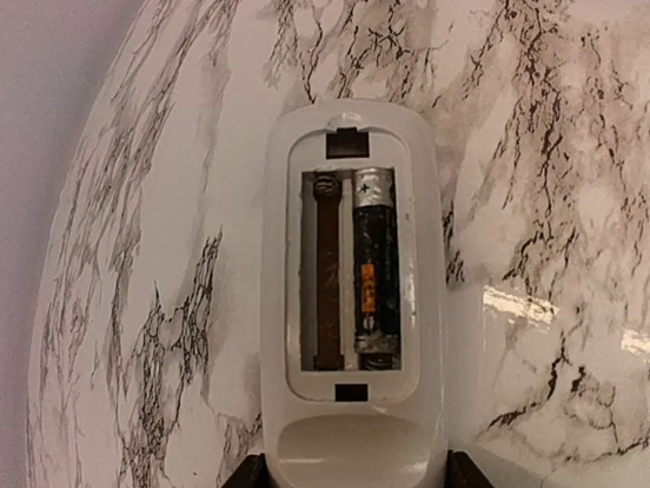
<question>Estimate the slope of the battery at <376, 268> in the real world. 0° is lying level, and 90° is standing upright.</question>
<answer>2°</answer>
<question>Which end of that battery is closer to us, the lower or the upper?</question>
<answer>the lower end</answer>
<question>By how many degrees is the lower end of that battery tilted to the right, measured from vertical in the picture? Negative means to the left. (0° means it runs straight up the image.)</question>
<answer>1</answer>
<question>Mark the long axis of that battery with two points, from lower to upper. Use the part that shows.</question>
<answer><376, 369> and <374, 167></answer>
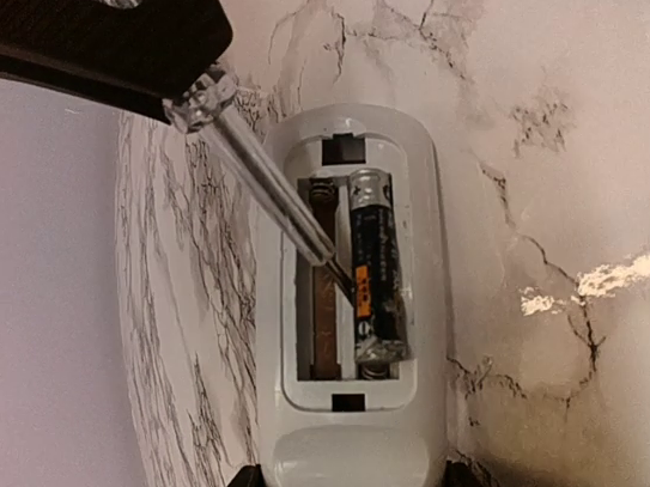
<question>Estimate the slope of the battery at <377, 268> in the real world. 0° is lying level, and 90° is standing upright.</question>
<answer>9°</answer>
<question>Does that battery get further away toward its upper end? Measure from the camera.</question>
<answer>yes</answer>
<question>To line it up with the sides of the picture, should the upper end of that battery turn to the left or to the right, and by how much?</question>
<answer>turn it to the right by 4°</answer>
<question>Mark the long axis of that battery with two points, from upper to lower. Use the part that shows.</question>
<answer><369, 168> and <384, 368></answer>
